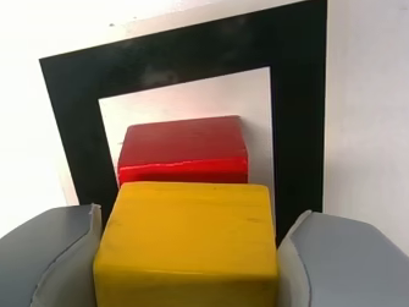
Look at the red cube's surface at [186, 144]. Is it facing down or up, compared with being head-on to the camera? Up.
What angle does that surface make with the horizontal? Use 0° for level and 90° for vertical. 89 deg.
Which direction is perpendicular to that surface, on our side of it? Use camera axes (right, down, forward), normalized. (-0.06, -0.92, -0.40)
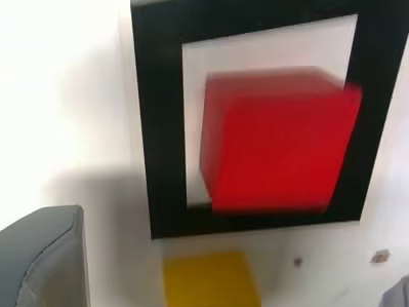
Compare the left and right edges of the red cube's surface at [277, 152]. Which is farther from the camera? The right edge.
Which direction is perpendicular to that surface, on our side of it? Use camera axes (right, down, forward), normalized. (0.16, 0.40, -0.90)
